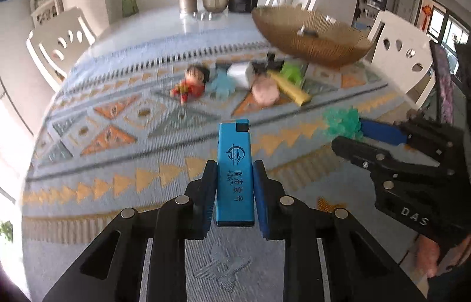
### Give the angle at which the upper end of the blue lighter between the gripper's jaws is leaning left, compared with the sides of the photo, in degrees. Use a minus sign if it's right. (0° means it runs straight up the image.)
-1

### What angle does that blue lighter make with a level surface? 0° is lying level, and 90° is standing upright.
3°

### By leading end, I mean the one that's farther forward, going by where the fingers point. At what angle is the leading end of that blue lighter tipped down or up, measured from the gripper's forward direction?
33° up

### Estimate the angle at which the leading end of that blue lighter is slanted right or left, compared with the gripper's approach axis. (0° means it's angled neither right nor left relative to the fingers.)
1° right

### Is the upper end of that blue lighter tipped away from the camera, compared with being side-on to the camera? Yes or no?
Yes

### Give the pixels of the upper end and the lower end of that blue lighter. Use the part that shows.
(235, 119) and (234, 227)

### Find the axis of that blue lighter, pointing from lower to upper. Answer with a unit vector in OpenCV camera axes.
x=0.01, y=-0.86, z=0.52

